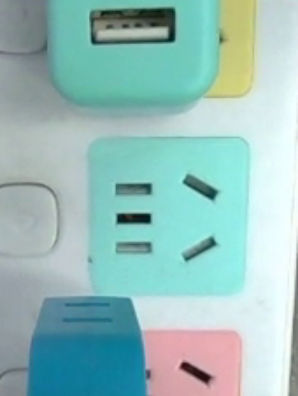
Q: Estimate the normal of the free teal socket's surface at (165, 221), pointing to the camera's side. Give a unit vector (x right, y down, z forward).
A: x=0.03, y=0.10, z=-0.99
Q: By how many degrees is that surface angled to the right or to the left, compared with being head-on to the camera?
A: 3° right.
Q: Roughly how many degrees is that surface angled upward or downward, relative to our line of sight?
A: 8° down.
